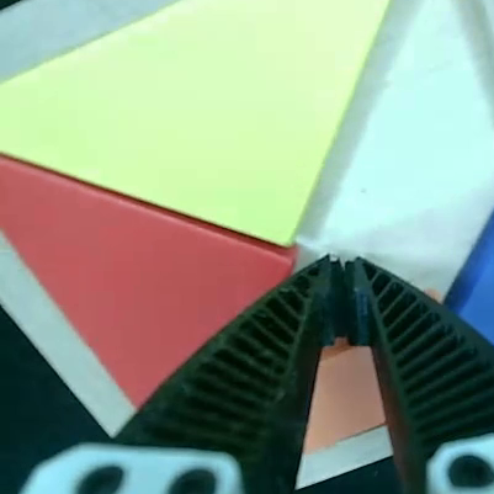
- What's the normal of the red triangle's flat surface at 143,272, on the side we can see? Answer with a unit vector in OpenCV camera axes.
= x=-0.16, y=0.45, z=-0.88
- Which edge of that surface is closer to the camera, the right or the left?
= Right.
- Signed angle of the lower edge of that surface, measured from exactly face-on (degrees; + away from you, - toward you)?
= 31
